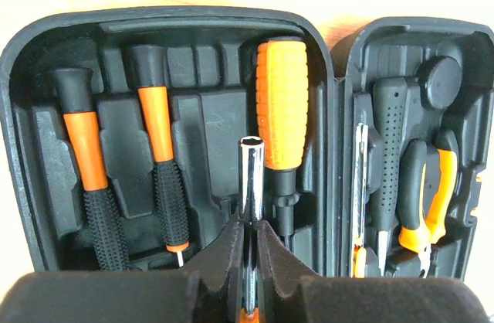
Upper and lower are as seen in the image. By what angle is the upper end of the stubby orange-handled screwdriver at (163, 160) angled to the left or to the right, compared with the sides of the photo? to the left by 10°
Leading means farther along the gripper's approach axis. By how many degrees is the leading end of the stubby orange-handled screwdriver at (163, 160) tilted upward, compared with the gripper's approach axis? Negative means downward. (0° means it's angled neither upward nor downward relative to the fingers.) 58
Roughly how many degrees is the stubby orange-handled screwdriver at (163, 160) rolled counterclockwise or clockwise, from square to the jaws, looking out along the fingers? counterclockwise by 7°
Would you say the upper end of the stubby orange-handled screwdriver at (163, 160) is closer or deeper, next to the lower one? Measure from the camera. closer
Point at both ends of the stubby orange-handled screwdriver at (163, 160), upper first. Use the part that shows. (144, 45) and (181, 266)
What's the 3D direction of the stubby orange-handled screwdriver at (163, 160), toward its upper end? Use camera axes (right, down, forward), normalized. (-0.08, -0.97, -0.22)
